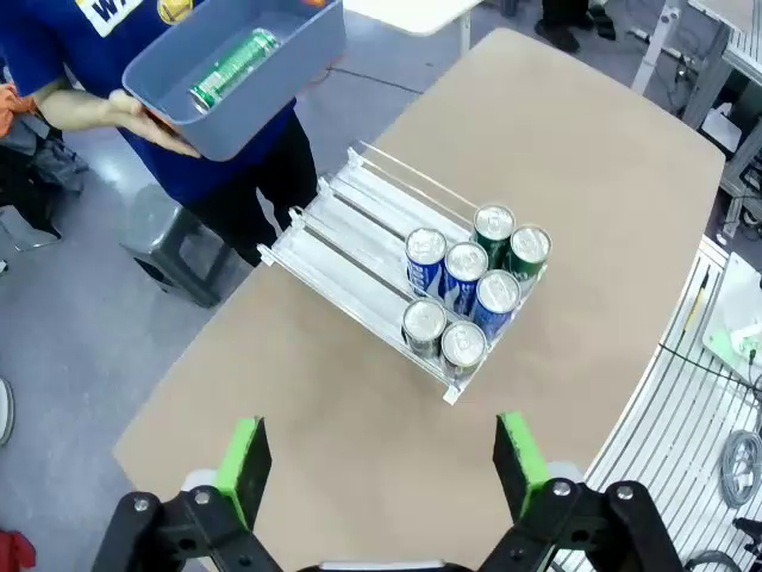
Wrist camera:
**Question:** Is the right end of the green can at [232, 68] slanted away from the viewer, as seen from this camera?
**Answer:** Yes.

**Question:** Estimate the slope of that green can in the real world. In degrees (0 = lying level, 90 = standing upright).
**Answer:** 4 deg.

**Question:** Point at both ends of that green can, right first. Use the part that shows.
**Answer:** [272, 34] and [194, 104]

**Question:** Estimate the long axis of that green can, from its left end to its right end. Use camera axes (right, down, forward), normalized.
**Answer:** x=0.65, y=-0.75, z=0.12

